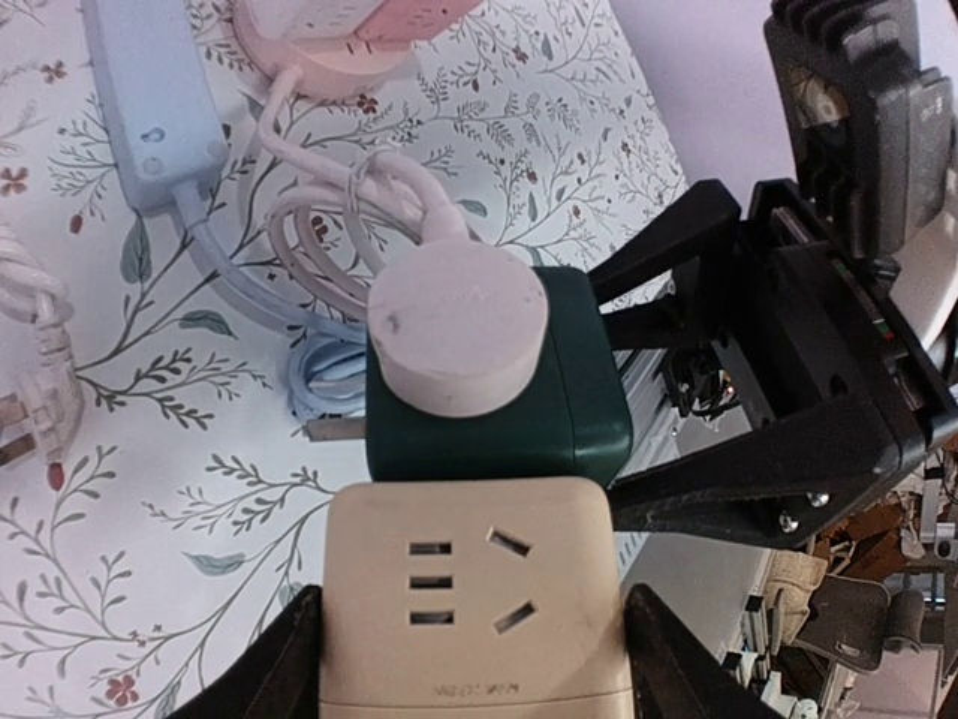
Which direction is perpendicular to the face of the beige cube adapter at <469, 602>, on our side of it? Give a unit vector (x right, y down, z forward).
(0.05, -0.59, -0.81)

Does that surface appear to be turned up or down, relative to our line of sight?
up

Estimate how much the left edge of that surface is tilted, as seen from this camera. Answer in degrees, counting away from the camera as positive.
-2

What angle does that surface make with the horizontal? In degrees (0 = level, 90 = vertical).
48 deg

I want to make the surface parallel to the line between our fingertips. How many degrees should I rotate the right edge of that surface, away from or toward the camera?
turn it 2 deg toward the camera

